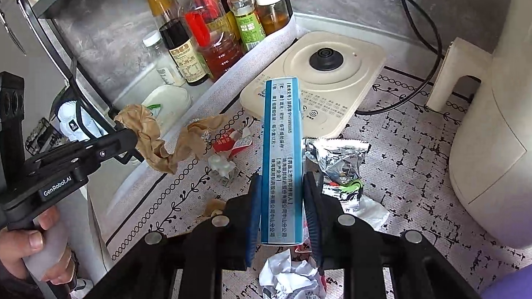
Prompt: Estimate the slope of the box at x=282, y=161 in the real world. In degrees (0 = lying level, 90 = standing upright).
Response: 8 degrees

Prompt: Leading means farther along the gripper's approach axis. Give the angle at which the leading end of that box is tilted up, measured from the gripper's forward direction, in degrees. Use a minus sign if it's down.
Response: 44

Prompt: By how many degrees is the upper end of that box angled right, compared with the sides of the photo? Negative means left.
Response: 2

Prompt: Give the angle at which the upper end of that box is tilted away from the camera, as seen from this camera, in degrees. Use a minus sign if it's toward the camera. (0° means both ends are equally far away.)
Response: 24

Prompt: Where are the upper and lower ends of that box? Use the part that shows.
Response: x=285, y=77 and x=280, y=245

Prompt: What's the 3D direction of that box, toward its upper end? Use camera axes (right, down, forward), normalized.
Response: (0.06, -0.92, 0.39)

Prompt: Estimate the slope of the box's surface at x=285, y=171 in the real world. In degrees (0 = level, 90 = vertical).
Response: 9 degrees

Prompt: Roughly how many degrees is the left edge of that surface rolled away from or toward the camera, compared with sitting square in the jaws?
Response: away from the camera by 8 degrees

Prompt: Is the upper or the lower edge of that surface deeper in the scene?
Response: the upper edge

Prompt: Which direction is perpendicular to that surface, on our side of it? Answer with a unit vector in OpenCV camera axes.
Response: (-0.19, -0.40, -0.89)

